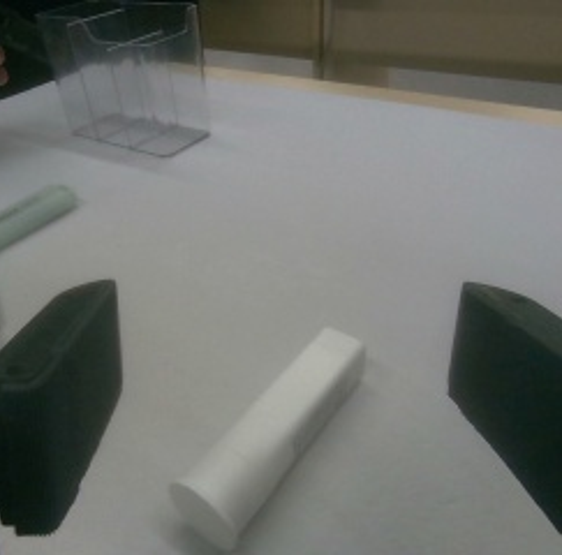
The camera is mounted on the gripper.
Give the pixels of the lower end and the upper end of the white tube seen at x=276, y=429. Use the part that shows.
x=193, y=531 and x=351, y=334
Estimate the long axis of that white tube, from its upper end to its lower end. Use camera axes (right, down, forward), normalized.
(-0.54, 0.50, -0.68)
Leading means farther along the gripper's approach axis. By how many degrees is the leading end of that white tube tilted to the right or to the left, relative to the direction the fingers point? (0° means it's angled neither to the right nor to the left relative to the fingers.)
Right by 38 degrees
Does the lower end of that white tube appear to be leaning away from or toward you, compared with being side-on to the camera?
Toward
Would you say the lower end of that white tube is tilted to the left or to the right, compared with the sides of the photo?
Left
